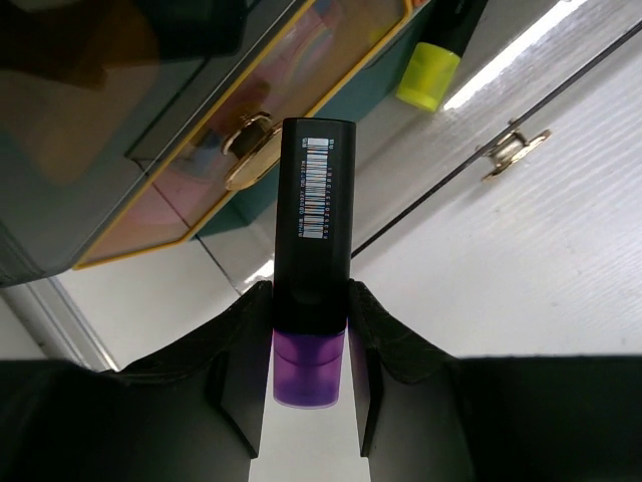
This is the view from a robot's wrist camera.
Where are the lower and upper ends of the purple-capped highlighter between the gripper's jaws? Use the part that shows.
(305, 407) and (320, 119)
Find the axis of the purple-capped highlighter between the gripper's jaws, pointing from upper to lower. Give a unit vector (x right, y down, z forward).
[-0.05, 0.98, 0.19]
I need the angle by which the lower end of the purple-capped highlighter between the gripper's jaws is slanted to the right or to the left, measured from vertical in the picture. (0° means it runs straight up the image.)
3 degrees to the left
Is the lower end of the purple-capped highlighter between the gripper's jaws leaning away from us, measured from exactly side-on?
yes
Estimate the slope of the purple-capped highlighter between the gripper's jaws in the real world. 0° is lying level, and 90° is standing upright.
1 degree
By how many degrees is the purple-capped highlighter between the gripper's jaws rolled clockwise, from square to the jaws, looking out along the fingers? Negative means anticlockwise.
5
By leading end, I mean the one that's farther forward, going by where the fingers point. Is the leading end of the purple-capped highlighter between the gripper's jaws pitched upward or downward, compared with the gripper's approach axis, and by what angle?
51 degrees upward
